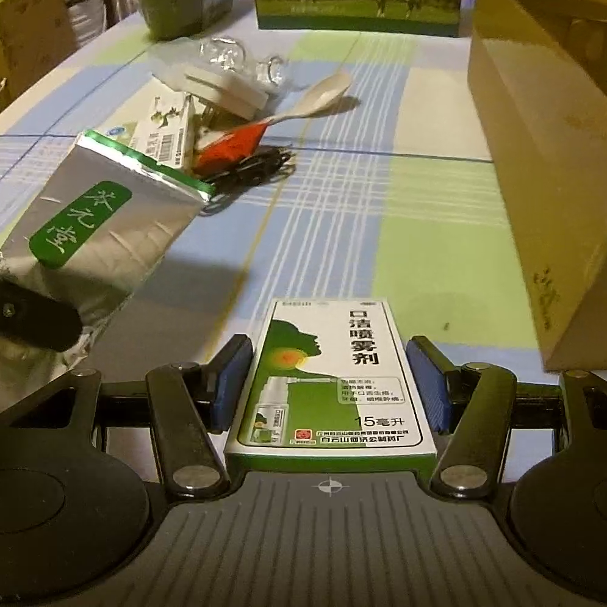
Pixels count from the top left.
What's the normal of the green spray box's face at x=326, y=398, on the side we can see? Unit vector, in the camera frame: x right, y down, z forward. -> [-0.05, -0.84, -0.55]
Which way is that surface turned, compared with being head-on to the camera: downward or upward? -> Up
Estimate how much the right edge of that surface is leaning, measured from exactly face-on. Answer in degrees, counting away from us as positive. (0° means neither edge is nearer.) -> -2
